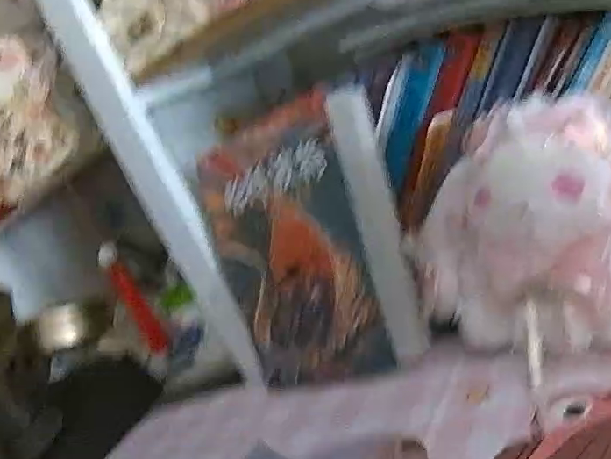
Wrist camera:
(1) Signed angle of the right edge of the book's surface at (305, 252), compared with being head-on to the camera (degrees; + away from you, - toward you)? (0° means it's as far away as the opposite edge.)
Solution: -45
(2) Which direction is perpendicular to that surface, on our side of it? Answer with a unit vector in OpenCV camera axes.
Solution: [-0.68, 0.22, -0.70]
